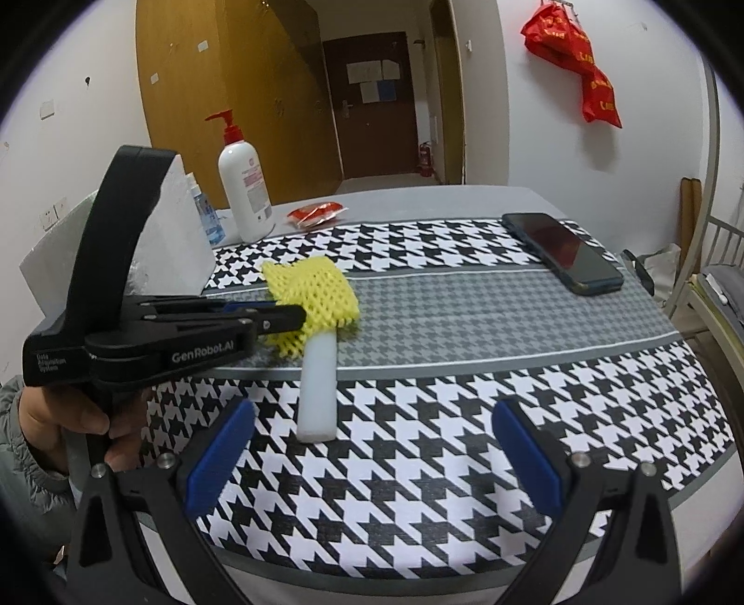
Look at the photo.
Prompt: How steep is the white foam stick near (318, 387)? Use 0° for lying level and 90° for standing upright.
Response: 2°.

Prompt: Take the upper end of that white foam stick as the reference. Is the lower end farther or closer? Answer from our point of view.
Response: Closer.

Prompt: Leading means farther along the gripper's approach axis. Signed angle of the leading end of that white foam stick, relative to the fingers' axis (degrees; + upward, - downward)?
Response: 27

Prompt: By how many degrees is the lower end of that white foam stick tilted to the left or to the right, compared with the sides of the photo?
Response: 3° to the left.

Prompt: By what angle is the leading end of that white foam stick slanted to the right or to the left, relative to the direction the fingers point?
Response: 5° to the left.

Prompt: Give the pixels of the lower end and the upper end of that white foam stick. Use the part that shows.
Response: (316, 443) and (322, 330)

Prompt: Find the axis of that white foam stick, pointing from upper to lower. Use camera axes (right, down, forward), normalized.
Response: [0.07, 0.63, -0.78]

